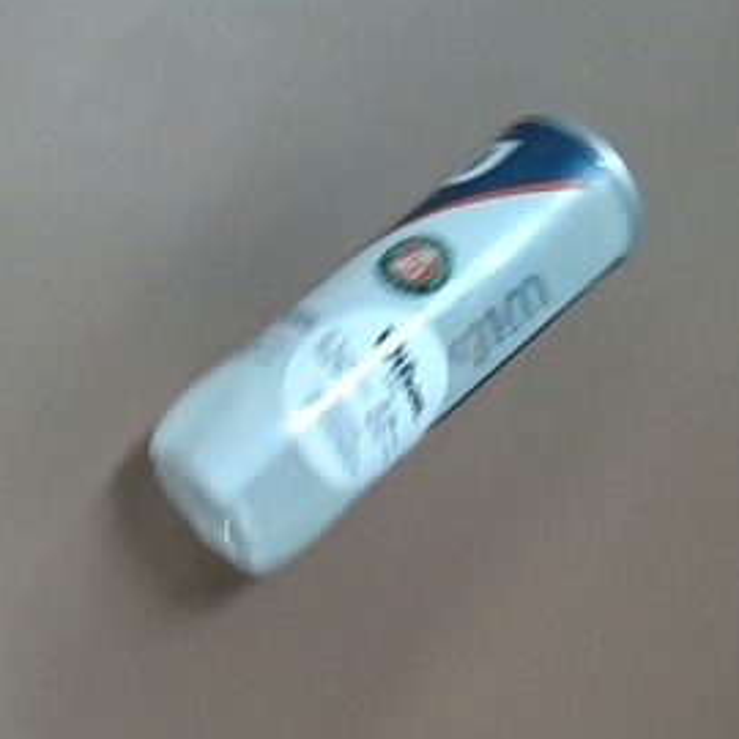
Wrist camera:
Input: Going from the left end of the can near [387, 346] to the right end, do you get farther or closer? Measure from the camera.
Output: Farther
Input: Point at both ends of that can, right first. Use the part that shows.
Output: [611, 147] and [189, 523]
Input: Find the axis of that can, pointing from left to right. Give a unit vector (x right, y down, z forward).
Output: [0.69, -0.60, 0.41]
